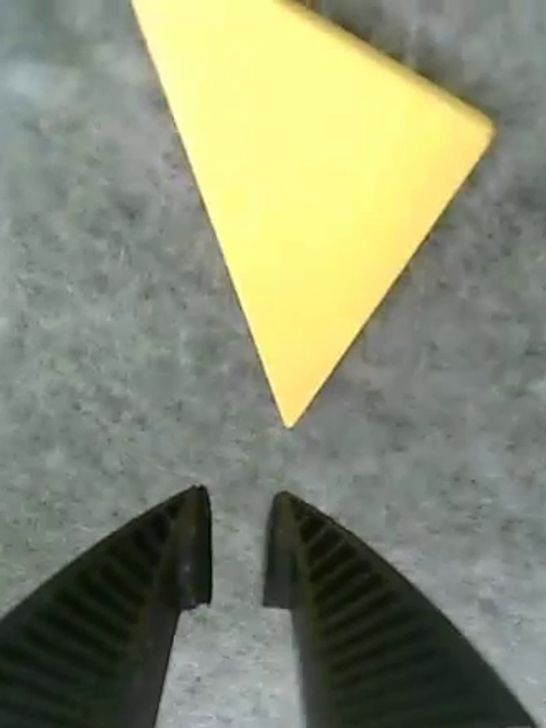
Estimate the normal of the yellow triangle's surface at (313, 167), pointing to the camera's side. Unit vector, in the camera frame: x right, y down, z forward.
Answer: [-0.20, 0.49, -0.85]
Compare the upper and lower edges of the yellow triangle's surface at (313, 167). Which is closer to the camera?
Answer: the upper edge
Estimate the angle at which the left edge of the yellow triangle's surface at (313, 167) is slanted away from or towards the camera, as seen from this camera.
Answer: away from the camera by 9°
